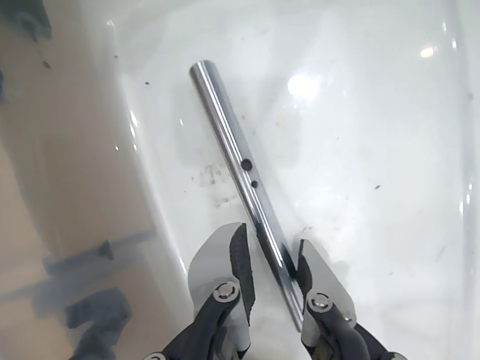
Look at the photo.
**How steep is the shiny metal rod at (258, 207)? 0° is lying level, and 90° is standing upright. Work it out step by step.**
Ends: upper (199, 61); lower (306, 328)
Axis, lower to upper (right, down, forward): [-0.37, -0.92, 0.13]
Up: [-0.21, -0.02, -0.98]
Result: 2 degrees

